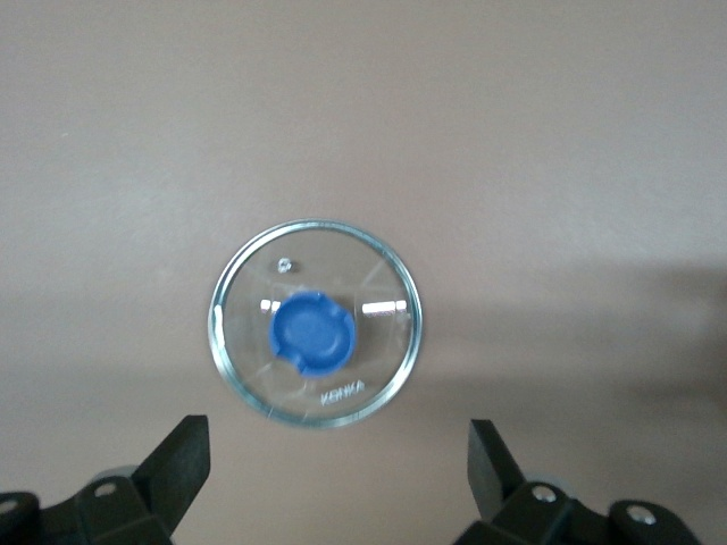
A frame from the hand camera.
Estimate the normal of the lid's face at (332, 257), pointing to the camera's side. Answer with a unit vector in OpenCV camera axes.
x=0.05, y=0.02, z=-1.00

